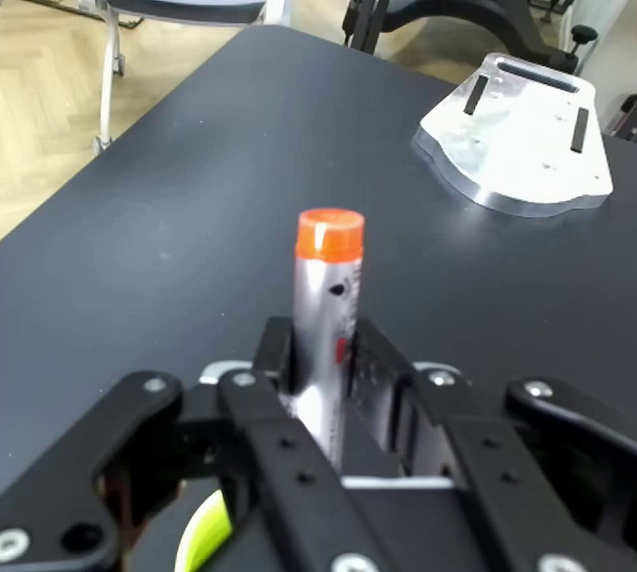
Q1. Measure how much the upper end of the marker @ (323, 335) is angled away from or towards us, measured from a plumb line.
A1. away by 29 deg

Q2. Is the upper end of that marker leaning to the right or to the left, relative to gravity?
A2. left

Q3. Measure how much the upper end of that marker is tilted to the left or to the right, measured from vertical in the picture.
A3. right by 4 deg

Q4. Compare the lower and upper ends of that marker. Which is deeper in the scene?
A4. lower

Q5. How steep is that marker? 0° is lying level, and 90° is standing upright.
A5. 57 deg

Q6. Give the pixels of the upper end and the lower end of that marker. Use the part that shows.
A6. (332, 208) and (313, 466)

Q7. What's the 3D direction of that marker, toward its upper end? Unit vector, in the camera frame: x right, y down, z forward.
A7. [0.07, -0.96, -0.28]

